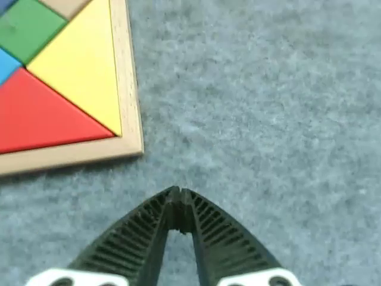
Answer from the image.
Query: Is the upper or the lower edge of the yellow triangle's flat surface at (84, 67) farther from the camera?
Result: upper
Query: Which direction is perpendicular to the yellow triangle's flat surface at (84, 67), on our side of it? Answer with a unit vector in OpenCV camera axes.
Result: (-0.02, -0.24, -0.97)
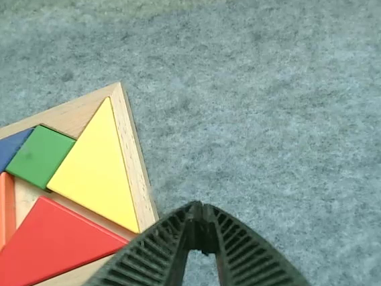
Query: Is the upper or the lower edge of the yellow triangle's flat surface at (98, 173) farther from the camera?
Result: upper
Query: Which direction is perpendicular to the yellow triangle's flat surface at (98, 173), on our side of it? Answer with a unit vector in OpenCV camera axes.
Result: (-0.24, -0.44, -0.87)
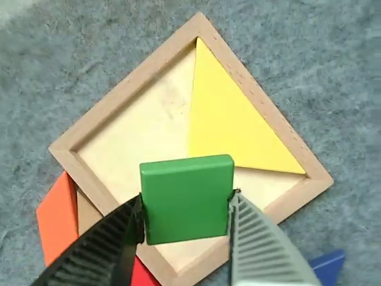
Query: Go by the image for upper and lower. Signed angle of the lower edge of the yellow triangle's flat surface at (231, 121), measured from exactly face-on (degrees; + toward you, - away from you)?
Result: 0
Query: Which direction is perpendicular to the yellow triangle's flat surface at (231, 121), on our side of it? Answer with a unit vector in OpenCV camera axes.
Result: (-0.03, 0.07, -1.00)
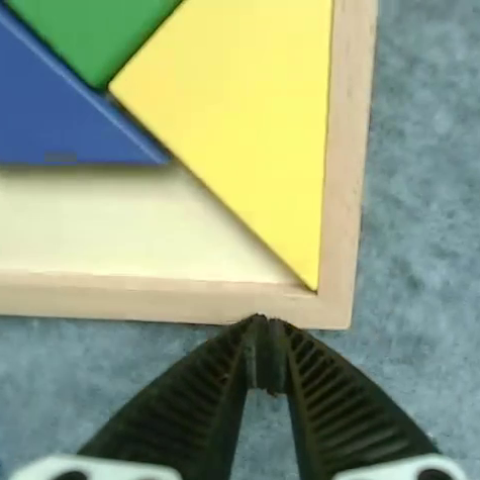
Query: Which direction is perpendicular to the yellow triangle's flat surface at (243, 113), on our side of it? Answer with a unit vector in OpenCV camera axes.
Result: (-0.13, 0.33, -0.93)
